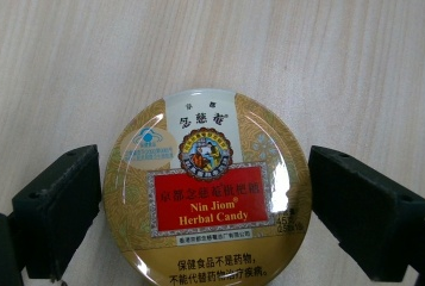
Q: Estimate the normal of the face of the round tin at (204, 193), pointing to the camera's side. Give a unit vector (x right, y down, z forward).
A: (0.15, -0.17, -0.97)
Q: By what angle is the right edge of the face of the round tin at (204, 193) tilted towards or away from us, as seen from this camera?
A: away from us by 7 deg
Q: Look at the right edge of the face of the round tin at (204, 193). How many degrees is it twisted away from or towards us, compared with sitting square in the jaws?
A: away from us by 2 deg
